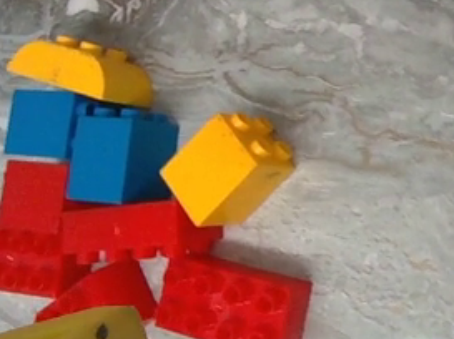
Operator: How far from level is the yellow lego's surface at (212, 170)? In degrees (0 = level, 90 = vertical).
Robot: 1 deg
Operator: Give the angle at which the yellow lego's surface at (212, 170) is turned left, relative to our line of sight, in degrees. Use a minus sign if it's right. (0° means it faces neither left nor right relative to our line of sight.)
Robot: 36
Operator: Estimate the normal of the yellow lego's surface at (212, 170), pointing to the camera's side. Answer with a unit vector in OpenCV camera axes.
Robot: [-0.58, -0.05, -0.81]
